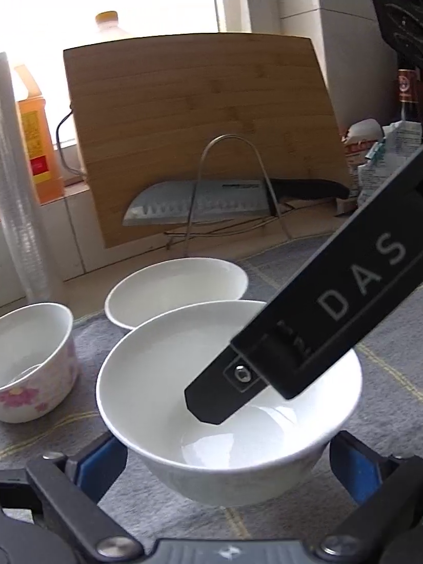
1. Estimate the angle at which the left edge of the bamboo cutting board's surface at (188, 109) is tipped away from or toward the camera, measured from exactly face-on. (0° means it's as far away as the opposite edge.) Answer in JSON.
{"direction": "toward", "degrees": 20}
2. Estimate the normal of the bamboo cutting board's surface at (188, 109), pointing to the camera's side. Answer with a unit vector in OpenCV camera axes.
(0.37, 0.05, -0.93)
